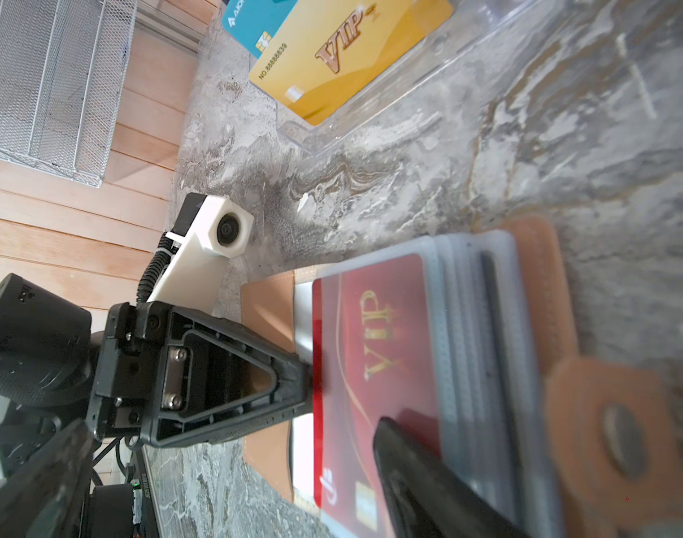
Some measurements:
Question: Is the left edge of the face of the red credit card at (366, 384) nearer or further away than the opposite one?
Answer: Further away.

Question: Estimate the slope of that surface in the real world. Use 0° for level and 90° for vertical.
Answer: 4 degrees.

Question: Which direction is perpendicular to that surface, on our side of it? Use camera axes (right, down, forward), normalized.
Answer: [-0.74, -0.13, -0.66]

